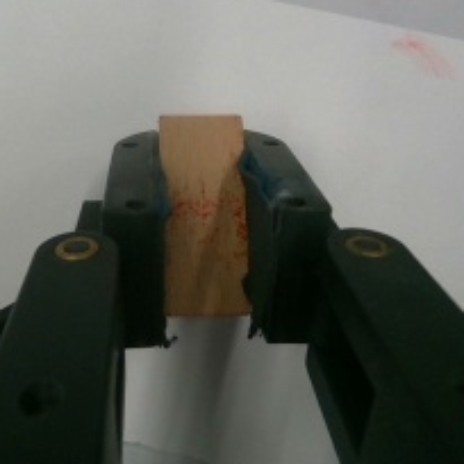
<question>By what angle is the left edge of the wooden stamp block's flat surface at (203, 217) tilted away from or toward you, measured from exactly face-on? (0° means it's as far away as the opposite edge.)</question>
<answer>3° toward</answer>
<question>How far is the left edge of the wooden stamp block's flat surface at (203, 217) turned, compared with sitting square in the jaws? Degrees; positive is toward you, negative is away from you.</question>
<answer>0</answer>
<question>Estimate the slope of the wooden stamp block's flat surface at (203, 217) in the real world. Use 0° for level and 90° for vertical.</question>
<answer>1°</answer>
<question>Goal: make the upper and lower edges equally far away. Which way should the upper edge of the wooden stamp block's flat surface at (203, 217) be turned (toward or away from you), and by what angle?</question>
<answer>Turn it 6° toward me</answer>
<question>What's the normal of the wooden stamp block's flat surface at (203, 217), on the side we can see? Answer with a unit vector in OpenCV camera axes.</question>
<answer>[0.11, -0.08, -0.99]</answer>
